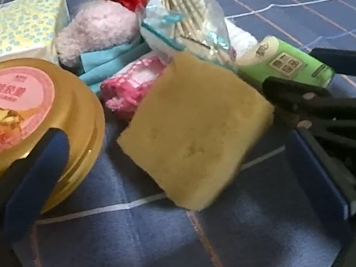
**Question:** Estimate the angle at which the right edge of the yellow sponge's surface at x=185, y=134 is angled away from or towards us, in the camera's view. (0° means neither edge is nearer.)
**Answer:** Towards by 29 deg.

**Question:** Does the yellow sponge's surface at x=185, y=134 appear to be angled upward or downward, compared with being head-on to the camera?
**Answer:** Up.

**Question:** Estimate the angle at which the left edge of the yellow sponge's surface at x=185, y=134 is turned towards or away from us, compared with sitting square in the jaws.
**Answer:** Away by 30 deg.

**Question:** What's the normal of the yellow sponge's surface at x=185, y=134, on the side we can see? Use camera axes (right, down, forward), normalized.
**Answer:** [-0.49, -0.23, -0.84]

